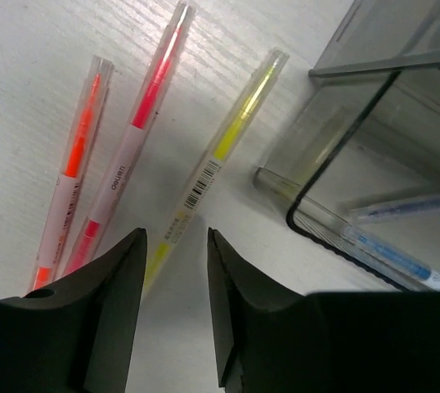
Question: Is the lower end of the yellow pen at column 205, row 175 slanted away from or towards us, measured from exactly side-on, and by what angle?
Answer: 11° away from us.

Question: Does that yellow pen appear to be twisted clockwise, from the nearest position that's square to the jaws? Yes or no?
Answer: Yes.

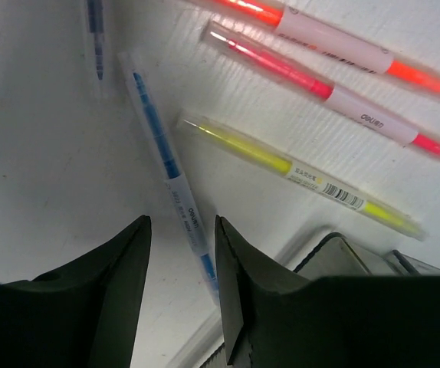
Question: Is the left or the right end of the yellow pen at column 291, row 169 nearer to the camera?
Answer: The left end.

